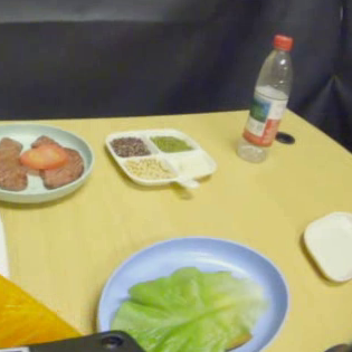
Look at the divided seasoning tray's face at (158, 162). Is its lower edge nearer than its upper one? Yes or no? Yes
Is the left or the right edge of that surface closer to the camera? The left edge
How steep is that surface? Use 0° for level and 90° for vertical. 1°
